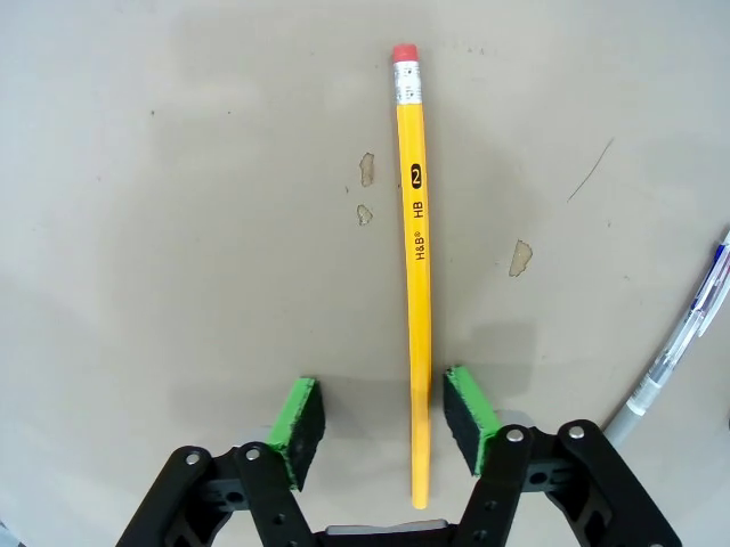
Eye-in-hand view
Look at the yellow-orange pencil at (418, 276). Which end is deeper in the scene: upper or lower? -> the lower end
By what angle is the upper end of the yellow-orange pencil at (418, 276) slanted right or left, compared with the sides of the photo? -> 2° left
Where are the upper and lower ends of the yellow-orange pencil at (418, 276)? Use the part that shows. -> (405, 44) and (419, 507)
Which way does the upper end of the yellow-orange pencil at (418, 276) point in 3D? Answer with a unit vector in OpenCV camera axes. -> [-0.08, -0.93, -0.36]
